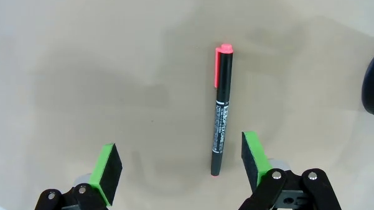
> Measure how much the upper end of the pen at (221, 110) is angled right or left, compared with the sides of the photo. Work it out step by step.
Ends: upper (224, 44); lower (215, 176)
Result: 4° right
